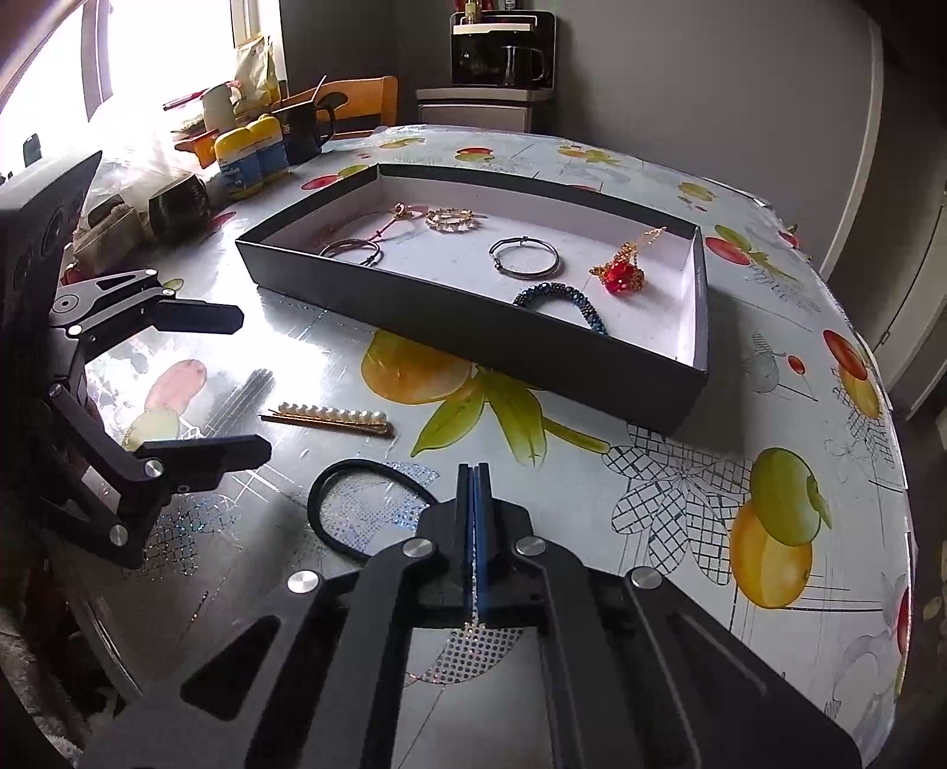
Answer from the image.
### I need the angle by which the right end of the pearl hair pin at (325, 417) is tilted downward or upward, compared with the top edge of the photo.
downward by 5 deg

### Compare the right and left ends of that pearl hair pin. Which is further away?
the left end

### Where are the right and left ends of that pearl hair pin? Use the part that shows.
(392, 423) and (259, 411)

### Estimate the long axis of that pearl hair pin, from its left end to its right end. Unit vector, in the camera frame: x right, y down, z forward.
(1.00, 0.05, -0.07)

